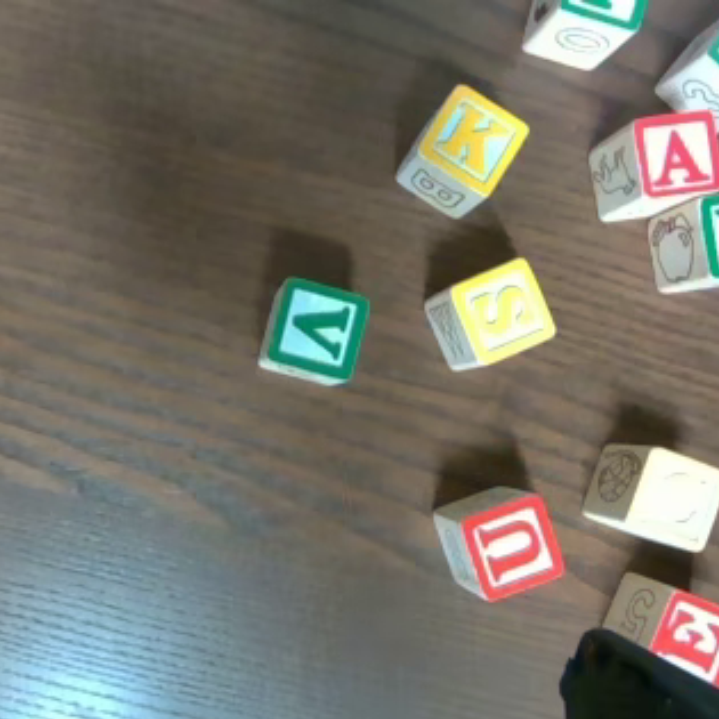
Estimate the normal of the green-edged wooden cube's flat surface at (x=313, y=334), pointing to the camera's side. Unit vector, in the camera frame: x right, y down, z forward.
[0.21, -0.10, -0.97]
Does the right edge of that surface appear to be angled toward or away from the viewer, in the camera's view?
Away.
